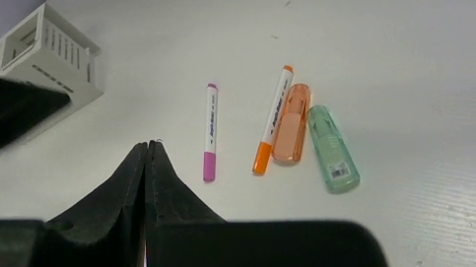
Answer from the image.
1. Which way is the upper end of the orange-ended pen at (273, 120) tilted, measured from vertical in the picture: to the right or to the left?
to the right
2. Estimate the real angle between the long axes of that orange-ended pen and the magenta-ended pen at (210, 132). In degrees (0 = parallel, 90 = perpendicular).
19°
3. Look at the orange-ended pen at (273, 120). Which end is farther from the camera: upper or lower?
the upper end
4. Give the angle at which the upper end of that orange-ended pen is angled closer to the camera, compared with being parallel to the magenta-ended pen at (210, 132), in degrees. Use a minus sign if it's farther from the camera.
8
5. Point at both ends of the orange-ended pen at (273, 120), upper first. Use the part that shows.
(289, 65) and (256, 174)
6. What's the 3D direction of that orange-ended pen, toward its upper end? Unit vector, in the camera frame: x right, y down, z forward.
(0.30, -0.88, 0.36)
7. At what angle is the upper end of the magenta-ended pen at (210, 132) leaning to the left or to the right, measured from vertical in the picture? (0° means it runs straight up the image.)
3° to the right
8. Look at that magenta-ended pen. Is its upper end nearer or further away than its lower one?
further away
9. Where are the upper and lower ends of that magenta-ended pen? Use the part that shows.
(213, 84) and (208, 181)
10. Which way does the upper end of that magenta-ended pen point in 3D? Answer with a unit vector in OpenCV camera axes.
(0.01, -0.86, 0.51)
